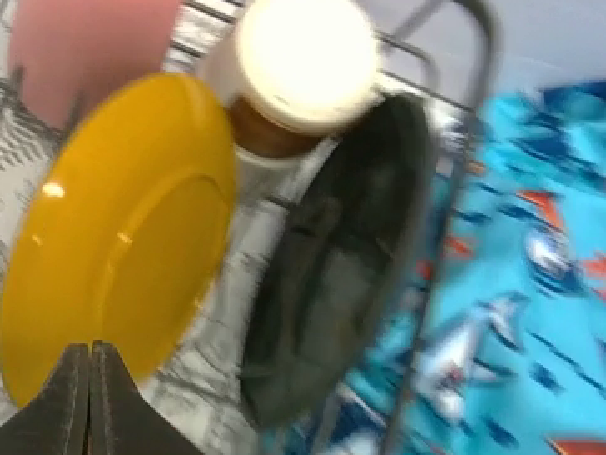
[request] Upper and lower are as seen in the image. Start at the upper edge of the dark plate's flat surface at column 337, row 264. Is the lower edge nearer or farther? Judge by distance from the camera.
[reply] Nearer
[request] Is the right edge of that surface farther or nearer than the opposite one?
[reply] Nearer
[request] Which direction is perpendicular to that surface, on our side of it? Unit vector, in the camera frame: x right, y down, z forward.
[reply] (-0.87, -0.38, -0.31)
